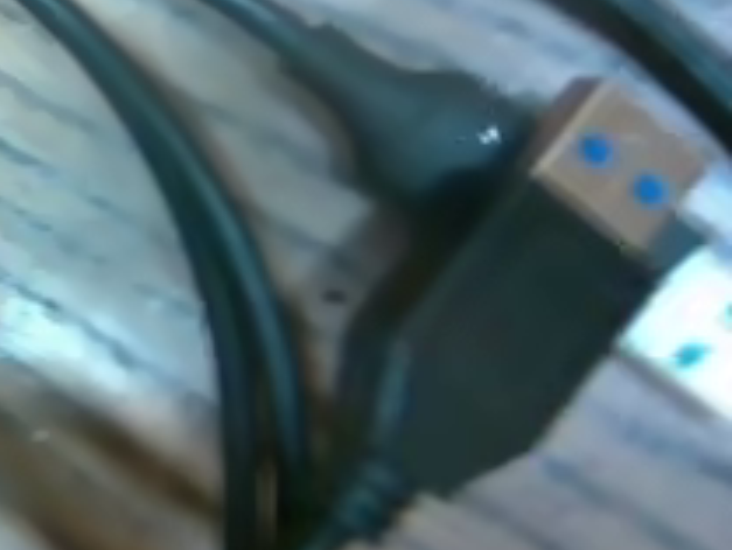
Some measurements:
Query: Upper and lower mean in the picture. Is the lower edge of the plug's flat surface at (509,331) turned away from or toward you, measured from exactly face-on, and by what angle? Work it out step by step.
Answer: Normal (right, down, forward): x=0.48, y=0.02, z=-0.88
Result: 4° away.
